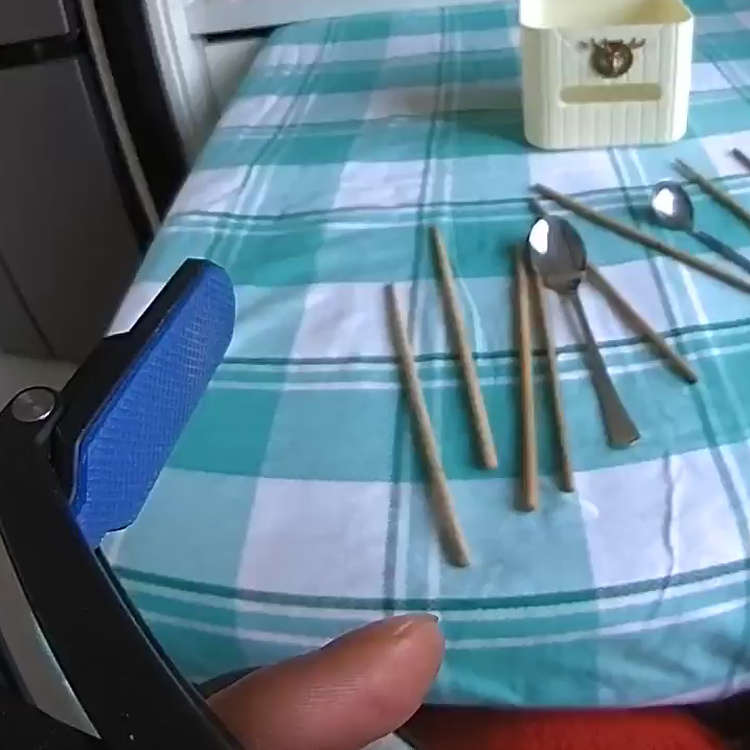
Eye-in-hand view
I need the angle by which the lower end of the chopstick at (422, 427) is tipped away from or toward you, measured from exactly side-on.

39° toward

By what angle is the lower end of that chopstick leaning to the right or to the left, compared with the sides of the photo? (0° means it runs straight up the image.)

14° right

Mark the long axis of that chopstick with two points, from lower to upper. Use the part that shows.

(461, 567) and (388, 283)

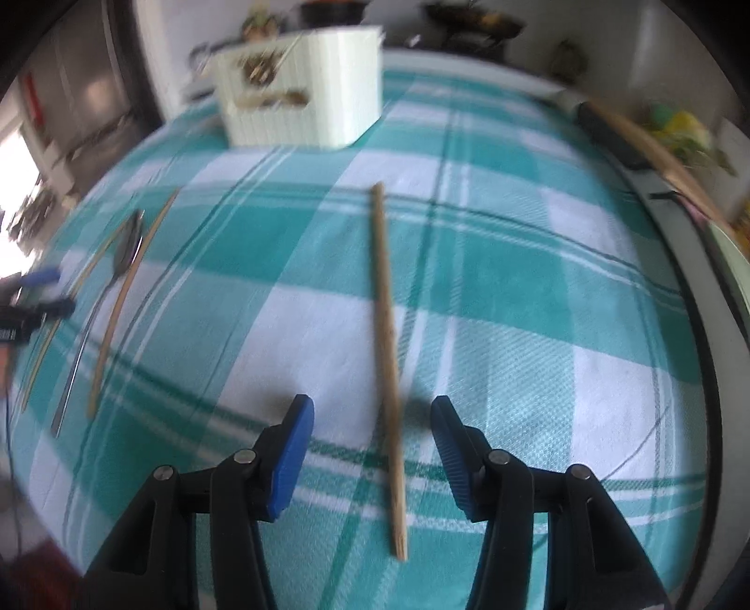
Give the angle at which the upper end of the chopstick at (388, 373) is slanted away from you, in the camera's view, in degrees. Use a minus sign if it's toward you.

32

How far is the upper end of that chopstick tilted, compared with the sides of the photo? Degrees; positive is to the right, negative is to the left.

-4

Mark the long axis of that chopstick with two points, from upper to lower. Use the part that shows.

(373, 182) and (399, 561)

